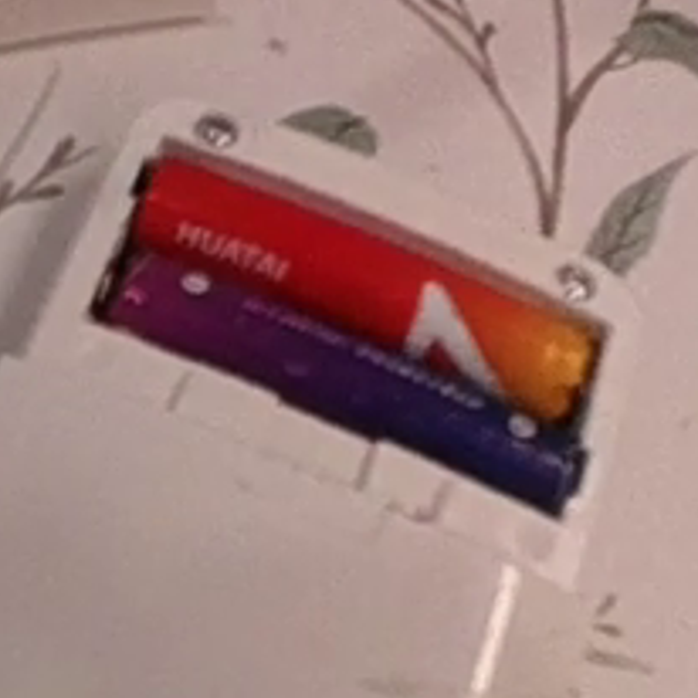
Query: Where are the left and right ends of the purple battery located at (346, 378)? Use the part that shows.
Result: (108, 286) and (578, 486)
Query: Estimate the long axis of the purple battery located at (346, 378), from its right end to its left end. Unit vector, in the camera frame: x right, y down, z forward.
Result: x=-0.92, y=-0.37, z=-0.10
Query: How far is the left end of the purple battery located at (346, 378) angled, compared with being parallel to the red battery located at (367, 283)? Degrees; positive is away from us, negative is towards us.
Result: -2
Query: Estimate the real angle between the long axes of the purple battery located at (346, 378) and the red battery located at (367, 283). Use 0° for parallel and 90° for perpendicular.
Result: 2 degrees
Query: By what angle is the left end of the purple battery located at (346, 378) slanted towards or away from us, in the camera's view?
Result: towards by 6 degrees
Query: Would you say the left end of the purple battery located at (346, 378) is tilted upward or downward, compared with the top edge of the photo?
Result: up
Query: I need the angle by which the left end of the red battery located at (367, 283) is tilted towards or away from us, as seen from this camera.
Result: towards by 4 degrees
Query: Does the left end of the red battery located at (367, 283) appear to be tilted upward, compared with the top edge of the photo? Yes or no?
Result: yes
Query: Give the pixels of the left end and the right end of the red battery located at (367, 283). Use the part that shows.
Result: (141, 196) and (587, 385)
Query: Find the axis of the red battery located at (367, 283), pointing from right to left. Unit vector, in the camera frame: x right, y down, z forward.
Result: x=-0.92, y=-0.38, z=-0.07
